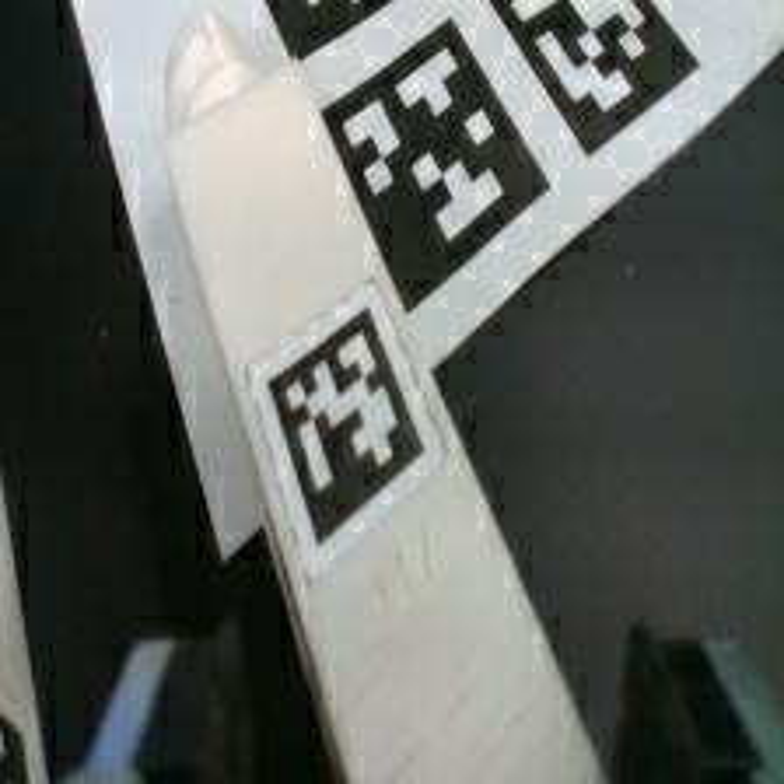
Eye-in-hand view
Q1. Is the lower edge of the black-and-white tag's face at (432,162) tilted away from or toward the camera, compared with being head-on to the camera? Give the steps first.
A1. Normal (right, down, forward): [0.02, -0.55, -0.84]
Result: toward

